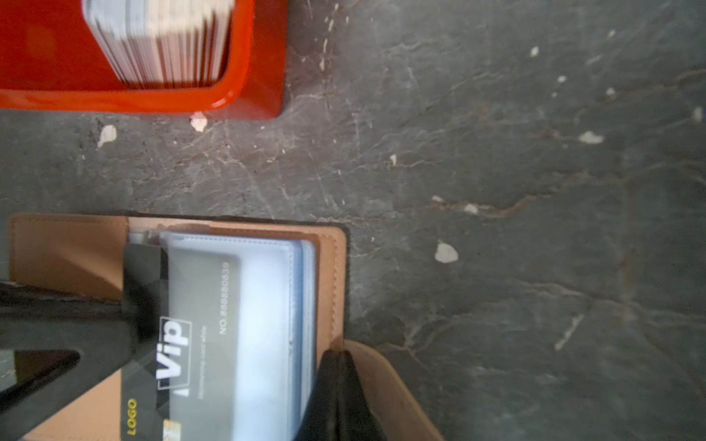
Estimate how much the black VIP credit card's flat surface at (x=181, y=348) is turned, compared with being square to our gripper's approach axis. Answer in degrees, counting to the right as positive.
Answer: -13
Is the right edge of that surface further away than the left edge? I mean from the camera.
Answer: no
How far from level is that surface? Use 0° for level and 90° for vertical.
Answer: 1°
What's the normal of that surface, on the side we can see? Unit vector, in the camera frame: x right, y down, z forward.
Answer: x=-0.14, y=0.05, z=-0.99
